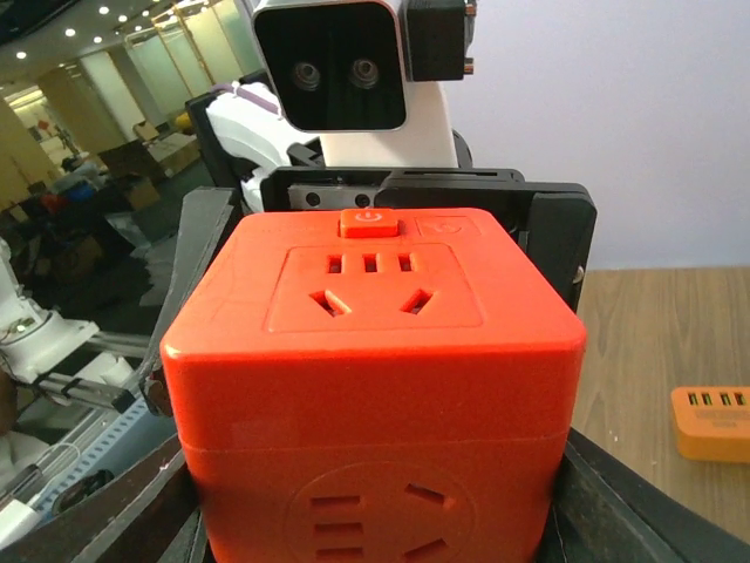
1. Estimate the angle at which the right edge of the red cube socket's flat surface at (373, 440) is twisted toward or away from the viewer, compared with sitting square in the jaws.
2 degrees away
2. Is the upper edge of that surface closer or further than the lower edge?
closer
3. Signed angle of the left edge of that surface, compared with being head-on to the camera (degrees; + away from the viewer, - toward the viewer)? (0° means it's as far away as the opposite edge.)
-2
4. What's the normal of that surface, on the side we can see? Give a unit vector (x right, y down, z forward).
(0.03, 0.40, -0.92)
